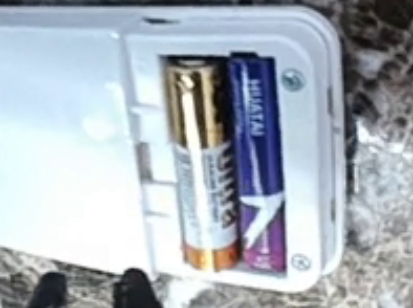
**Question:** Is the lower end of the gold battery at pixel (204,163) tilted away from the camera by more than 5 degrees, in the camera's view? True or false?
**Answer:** true

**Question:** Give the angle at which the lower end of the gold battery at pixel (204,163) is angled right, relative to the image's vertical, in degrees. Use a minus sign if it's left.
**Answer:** 6

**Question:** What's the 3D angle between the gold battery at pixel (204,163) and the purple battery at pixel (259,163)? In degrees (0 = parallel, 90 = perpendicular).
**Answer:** 1 degree

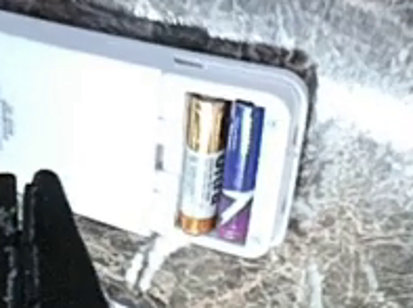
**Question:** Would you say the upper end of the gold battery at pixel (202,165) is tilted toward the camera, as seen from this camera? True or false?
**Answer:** true

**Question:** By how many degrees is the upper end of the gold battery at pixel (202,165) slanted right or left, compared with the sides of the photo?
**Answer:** right by 6 degrees

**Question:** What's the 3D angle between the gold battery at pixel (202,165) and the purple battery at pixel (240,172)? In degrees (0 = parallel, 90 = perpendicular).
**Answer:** 2 degrees

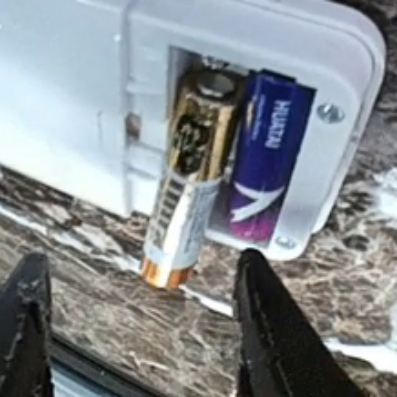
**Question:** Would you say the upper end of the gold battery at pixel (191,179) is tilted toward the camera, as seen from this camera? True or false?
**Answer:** true

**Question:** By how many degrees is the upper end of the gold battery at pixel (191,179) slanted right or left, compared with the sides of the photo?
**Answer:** right by 13 degrees

